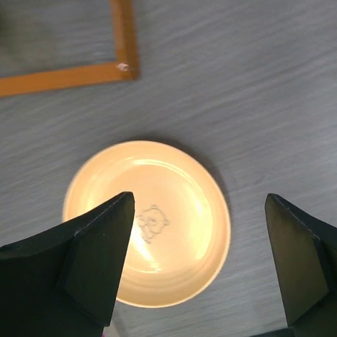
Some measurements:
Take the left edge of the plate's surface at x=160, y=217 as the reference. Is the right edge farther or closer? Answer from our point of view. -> closer
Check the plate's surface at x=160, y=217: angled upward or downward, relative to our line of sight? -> down
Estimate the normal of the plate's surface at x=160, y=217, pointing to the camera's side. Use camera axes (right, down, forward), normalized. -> (-0.15, 0.13, -0.98)
